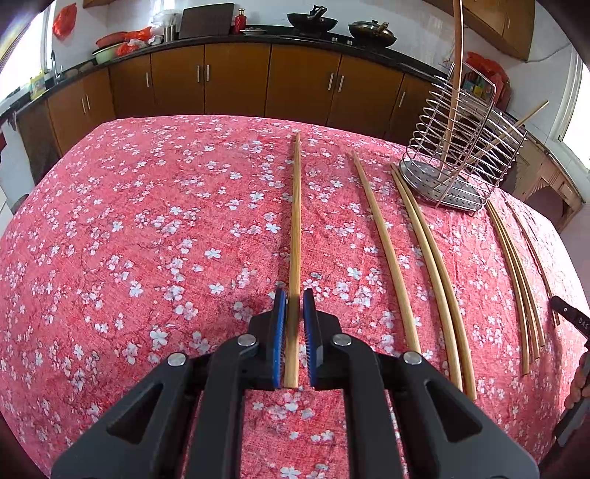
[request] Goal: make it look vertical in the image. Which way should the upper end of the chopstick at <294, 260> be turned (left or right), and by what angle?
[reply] Turn it 2° left
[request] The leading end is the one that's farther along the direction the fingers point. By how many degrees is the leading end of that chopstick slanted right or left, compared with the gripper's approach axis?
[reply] 2° right
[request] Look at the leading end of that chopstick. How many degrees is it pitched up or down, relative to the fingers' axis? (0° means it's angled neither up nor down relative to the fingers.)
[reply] 35° up
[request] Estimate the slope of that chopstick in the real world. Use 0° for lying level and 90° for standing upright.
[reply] 0°
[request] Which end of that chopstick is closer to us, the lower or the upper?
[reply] The lower end
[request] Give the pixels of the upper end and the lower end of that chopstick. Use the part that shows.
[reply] <298, 132> and <290, 388>
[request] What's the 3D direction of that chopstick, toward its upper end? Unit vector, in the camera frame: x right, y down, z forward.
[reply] [0.02, -0.77, 0.63]
